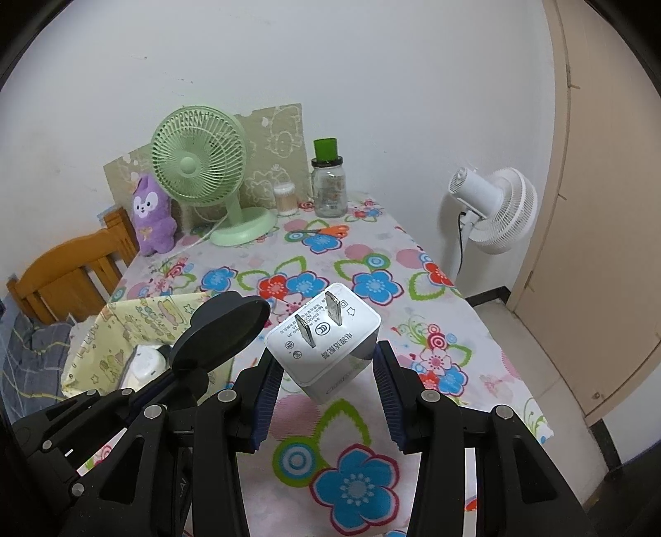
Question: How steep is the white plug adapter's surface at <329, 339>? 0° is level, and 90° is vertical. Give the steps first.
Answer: Normal (right, down, forward): (-0.05, -0.63, -0.78)
Up: (-0.09, -0.79, -0.60)
Result: 14 deg

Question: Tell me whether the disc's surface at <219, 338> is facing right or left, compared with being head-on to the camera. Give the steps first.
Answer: Normal (right, down, forward): (0.74, 0.50, -0.45)
Result: right

